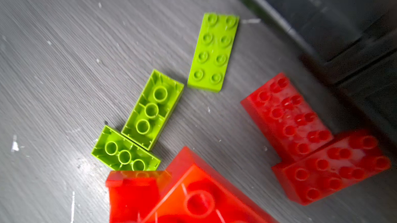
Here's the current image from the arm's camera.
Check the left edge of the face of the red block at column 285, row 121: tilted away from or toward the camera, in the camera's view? Toward the camera.
